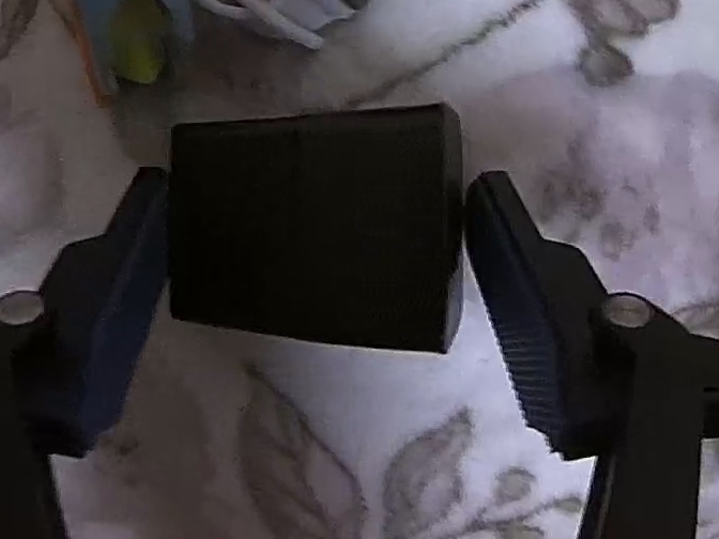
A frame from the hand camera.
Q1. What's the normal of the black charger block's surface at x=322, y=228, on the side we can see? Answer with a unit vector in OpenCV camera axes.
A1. (-0.24, 0.18, -0.95)

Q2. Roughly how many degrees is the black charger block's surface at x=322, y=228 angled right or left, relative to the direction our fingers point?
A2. 20° left.

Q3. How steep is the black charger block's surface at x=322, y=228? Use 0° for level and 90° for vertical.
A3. 7°.

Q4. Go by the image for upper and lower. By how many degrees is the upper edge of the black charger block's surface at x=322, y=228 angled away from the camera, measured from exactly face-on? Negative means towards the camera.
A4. -7

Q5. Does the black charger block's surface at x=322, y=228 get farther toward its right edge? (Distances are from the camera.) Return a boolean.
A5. False

